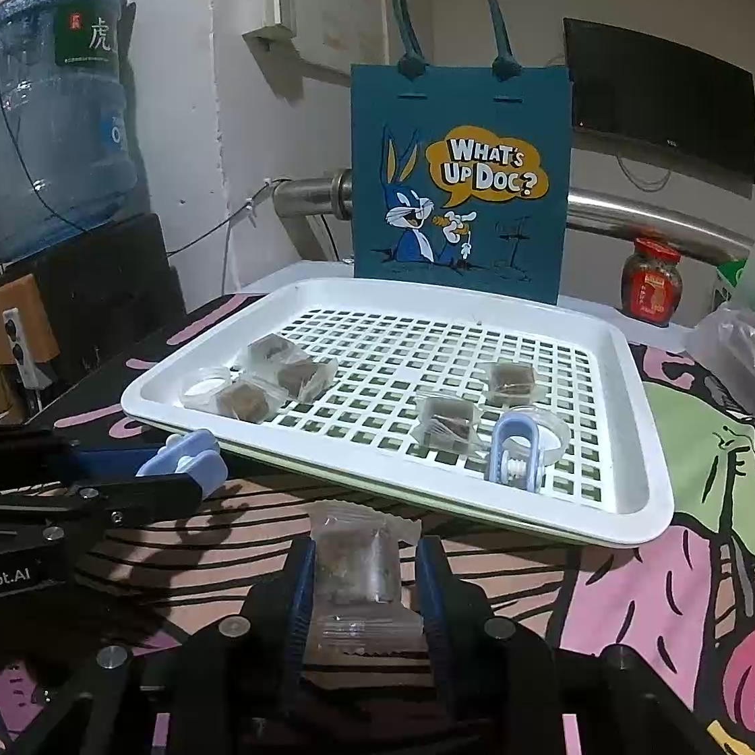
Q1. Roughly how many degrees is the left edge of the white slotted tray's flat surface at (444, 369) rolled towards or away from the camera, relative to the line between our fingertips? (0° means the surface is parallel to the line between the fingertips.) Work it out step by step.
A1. Normal (right, down, forward): x=-0.02, y=-0.87, z=-0.49
Line between the fingertips: x=1.00, y=0.01, z=0.04
Result: away from the camera by 2 deg

